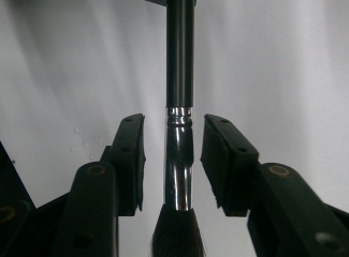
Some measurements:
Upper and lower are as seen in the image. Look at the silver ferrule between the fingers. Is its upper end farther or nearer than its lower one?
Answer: Nearer
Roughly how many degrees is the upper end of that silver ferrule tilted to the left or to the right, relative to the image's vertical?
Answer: To the right by 1°
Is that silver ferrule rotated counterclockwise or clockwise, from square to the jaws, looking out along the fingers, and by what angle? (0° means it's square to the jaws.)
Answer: 0°
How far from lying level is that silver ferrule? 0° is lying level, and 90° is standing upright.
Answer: 9°
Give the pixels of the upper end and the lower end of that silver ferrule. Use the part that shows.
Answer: column 180, row 107 and column 179, row 210
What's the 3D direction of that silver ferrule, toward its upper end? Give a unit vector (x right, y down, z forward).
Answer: (0.01, -0.99, -0.10)
